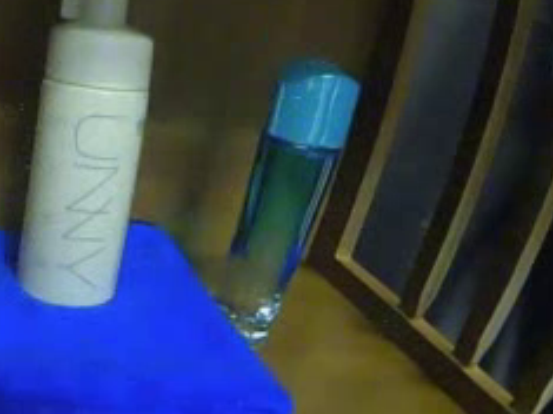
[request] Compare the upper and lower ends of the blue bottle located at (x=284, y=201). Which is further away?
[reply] lower
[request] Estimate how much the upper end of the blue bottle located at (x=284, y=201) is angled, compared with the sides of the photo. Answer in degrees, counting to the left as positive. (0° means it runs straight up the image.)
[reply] -18
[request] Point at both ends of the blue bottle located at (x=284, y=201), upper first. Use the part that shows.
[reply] (x=324, y=61) and (x=234, y=339)
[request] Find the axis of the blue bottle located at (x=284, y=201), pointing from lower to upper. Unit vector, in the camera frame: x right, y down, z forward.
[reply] (0.24, -0.87, -0.42)
